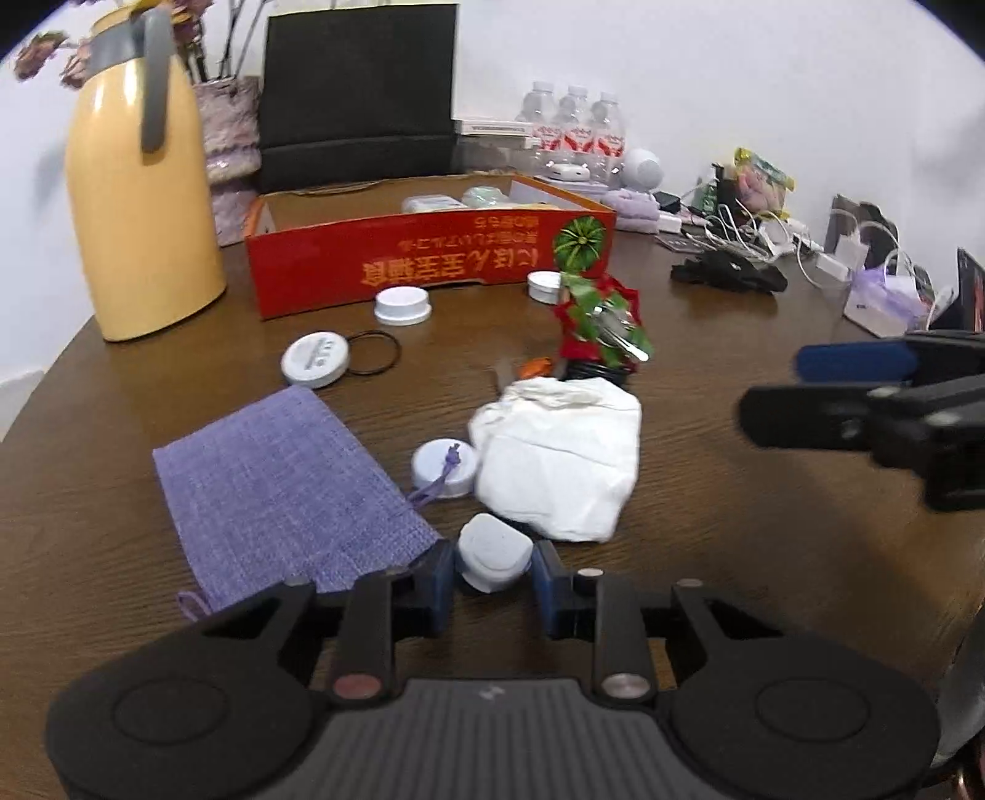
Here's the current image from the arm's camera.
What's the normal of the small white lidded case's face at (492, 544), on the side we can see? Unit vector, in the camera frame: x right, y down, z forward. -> [0.03, -0.75, -0.66]
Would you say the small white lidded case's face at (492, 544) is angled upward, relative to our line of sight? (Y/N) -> Y
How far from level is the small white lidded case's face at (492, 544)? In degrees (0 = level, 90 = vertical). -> 5 degrees.
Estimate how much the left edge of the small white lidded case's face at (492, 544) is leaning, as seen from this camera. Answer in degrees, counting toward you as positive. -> 2
